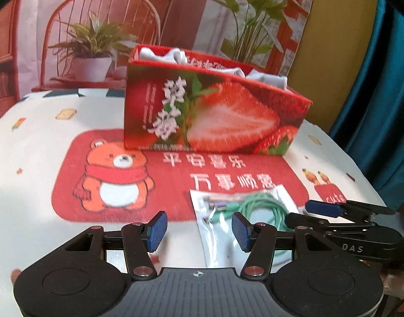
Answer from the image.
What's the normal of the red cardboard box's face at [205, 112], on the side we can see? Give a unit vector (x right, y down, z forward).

[0.26, 0.64, -0.73]

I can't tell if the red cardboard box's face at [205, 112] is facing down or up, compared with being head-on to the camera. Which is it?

Down

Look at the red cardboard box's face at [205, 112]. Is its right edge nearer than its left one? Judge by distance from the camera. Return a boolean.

False

